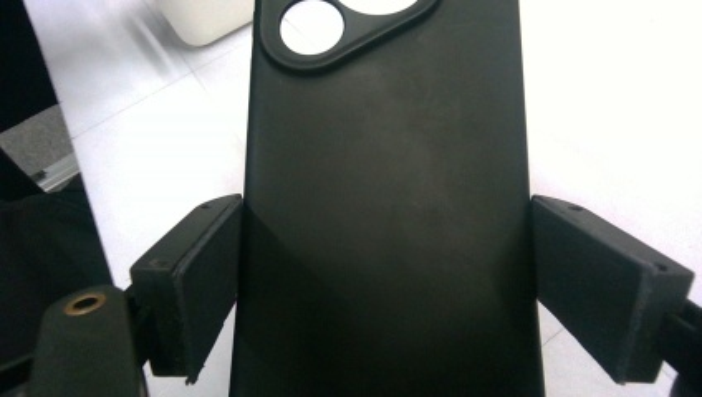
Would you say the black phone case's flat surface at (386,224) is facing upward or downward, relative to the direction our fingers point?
up
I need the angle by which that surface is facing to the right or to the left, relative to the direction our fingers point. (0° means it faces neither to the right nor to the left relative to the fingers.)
1° left
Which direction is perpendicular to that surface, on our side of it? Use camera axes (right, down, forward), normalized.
(-0.01, -0.08, -1.00)
